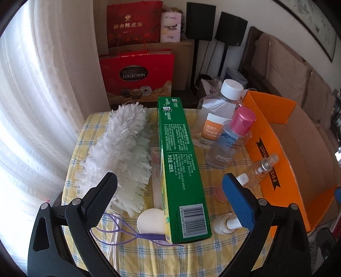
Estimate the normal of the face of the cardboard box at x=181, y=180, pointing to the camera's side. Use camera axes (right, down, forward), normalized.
(0.09, -0.64, -0.76)

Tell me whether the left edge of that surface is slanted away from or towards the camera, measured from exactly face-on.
Towards the camera.

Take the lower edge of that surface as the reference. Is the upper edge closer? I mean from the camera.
No.

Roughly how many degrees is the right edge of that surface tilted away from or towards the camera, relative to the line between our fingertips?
Away from the camera by 4°.

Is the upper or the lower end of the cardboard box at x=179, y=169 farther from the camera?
The upper end.

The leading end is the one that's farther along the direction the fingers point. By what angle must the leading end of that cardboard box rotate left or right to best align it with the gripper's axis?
Turn it right by 6°.

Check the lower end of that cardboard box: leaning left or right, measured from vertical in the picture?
Right.

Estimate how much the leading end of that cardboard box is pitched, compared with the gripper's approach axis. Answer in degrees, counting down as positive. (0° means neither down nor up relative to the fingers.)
-35

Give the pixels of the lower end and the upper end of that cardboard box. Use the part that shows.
x=189, y=242 and x=167, y=96

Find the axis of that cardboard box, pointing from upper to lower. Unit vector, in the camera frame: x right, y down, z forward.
(0.10, 0.77, -0.63)

